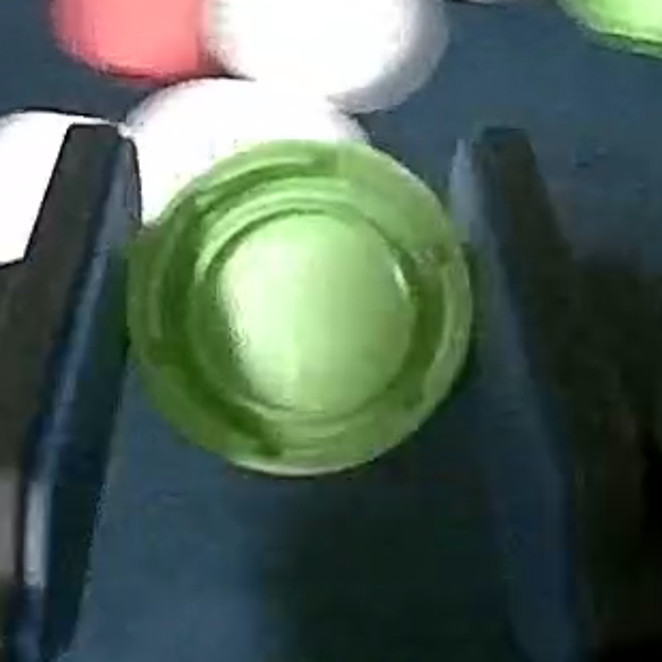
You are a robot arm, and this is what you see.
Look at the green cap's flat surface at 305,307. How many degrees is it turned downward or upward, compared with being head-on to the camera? 4 deg down
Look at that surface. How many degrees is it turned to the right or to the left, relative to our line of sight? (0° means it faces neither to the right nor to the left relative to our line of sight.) 7 deg left
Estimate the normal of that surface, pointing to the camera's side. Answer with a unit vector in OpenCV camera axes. (-0.10, 0.08, -0.99)
